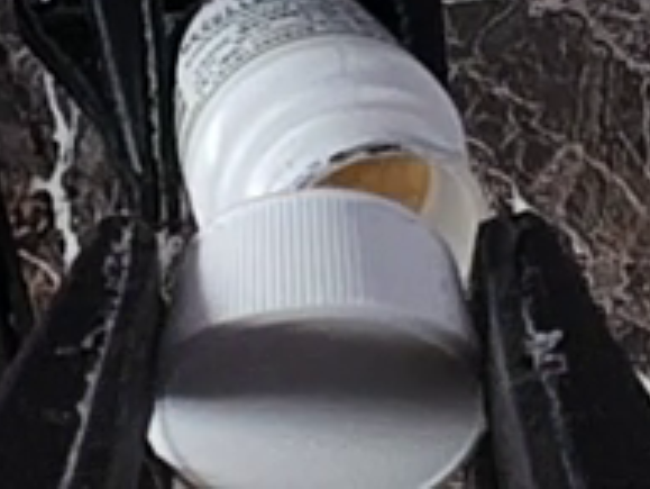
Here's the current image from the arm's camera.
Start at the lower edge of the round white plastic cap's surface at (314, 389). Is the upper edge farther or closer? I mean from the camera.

Closer.

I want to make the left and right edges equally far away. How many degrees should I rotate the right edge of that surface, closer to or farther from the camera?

Turn it 2° closer to the camera.

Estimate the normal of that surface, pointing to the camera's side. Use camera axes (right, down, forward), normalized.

(0.03, 0.67, -0.74)

